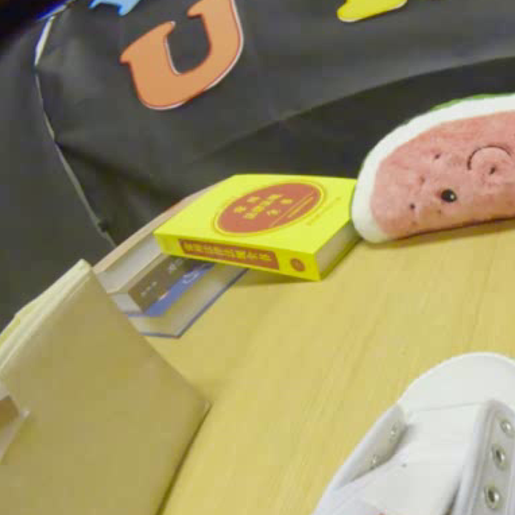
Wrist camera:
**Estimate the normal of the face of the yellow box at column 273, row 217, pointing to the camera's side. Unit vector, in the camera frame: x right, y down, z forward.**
(-0.29, -0.76, -0.59)

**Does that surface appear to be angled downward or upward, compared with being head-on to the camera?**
Upward

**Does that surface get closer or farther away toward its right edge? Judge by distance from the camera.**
Closer

